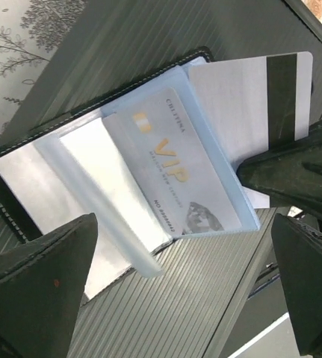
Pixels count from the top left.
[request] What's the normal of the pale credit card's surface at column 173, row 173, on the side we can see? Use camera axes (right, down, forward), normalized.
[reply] [-0.45, 0.52, -0.73]
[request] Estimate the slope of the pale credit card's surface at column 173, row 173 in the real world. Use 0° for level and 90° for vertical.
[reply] 57 degrees
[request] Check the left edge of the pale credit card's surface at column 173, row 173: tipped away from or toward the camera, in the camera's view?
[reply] away
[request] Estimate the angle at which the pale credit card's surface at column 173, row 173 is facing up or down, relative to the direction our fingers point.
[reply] 15 degrees up
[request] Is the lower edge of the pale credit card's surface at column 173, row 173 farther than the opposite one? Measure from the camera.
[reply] yes
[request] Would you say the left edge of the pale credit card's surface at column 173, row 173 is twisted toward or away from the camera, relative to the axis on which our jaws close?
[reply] away
